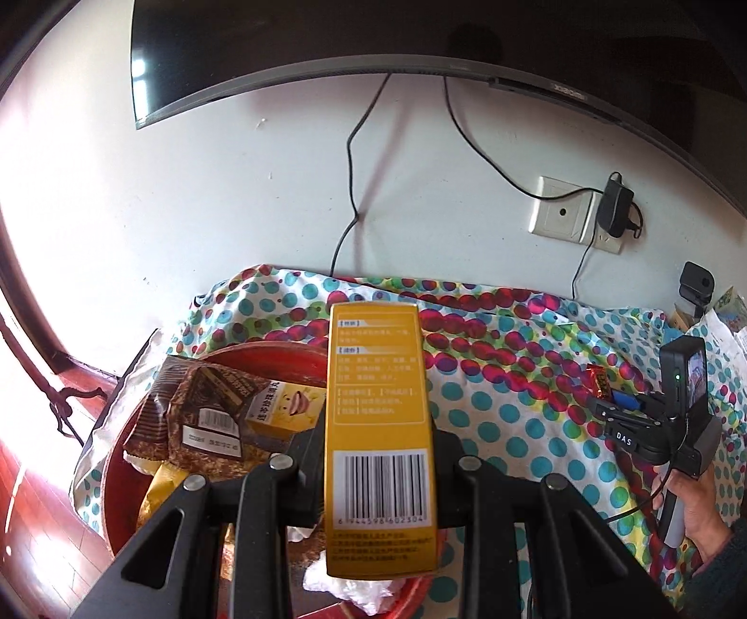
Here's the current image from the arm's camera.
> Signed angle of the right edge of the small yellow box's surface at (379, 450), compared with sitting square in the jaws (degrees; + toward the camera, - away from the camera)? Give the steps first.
Normal (right, down, forward): (0.00, -0.56, -0.83)
Line between the fingertips: (1.00, 0.01, 0.01)
Result: 1
